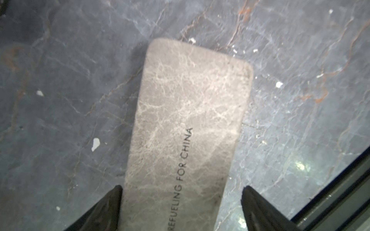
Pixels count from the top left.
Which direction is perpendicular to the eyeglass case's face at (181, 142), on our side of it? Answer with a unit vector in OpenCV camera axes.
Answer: (0.10, 0.08, -0.99)
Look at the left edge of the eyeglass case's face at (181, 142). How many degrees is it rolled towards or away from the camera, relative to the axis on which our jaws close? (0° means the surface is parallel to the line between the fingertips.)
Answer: 5° towards the camera
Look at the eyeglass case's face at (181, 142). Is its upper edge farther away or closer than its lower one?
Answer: closer
